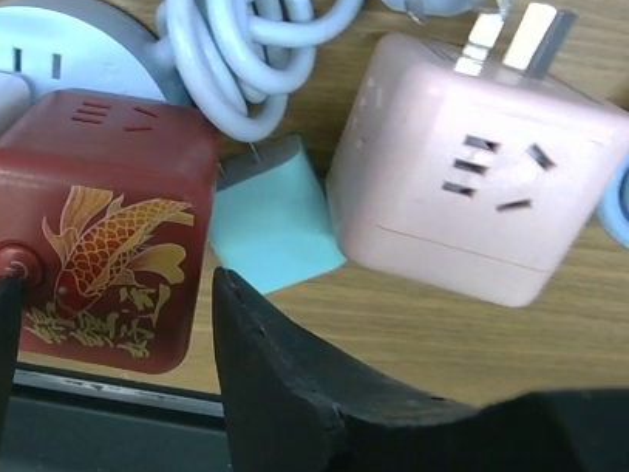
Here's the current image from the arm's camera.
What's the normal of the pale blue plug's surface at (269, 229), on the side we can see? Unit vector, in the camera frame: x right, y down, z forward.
[0.08, 0.42, -0.90]
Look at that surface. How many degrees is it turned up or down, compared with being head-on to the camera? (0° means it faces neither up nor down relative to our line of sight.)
25° down.
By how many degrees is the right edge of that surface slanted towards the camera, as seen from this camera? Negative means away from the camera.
-1
